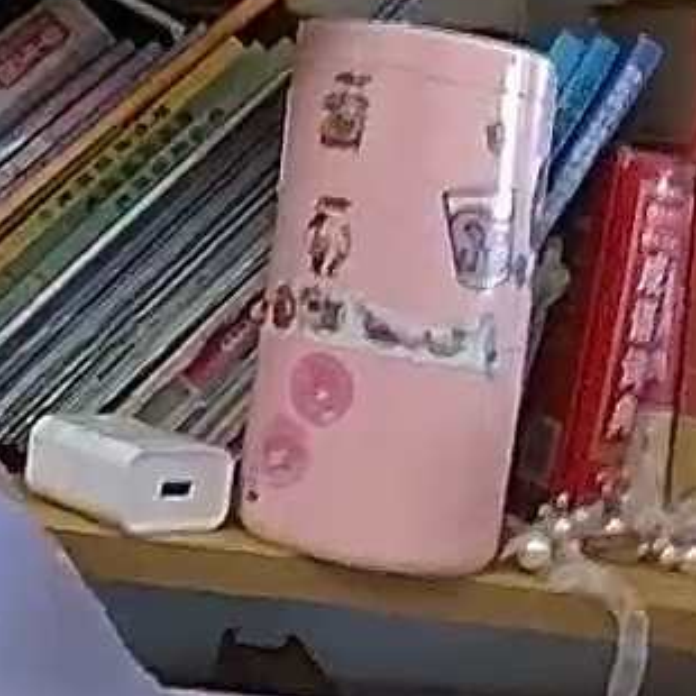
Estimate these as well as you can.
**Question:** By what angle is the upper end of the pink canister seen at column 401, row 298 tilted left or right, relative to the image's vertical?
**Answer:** right by 7°

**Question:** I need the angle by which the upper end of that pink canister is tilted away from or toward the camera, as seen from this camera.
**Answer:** toward the camera by 2°

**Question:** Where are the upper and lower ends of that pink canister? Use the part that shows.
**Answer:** column 430, row 29 and column 363, row 567

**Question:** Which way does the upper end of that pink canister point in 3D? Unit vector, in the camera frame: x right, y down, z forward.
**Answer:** [0.14, -0.99, -0.07]

